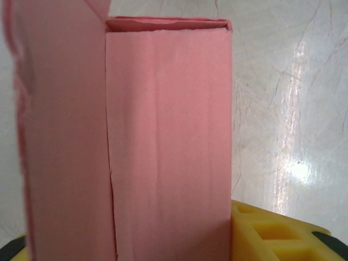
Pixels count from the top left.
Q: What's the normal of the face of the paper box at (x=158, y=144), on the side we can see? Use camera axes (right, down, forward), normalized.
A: [0.04, 0.09, -1.00]
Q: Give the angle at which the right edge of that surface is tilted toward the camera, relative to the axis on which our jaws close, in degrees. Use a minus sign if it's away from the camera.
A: -2
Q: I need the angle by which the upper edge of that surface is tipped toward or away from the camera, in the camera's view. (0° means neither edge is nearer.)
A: 9° toward the camera
